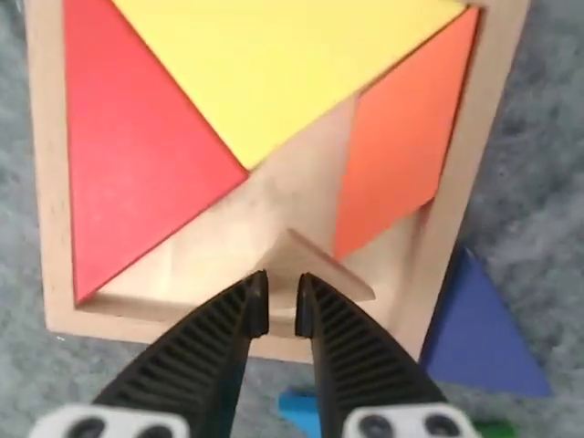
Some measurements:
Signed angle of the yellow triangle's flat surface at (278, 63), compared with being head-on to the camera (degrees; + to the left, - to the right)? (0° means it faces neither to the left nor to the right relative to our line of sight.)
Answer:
0
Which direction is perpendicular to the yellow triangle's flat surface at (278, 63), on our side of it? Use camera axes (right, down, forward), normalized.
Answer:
(0.02, 0.39, -0.92)
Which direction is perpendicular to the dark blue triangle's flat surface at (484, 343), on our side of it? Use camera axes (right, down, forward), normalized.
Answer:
(-0.03, 0.37, -0.93)
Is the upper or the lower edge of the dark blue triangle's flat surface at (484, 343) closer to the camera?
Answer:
upper
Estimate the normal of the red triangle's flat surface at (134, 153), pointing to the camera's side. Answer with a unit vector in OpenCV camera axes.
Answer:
(-0.03, 0.36, -0.93)
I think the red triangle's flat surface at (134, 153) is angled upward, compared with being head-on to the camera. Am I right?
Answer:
no
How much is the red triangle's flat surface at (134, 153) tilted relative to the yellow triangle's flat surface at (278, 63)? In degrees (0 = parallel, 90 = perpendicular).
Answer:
3°
